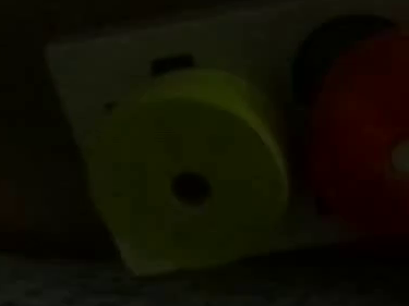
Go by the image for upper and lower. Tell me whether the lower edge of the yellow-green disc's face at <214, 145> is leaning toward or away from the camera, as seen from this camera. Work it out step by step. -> Normal (right, down, forward): (-0.13, 0.39, -0.91)
Result: Away from the camera.
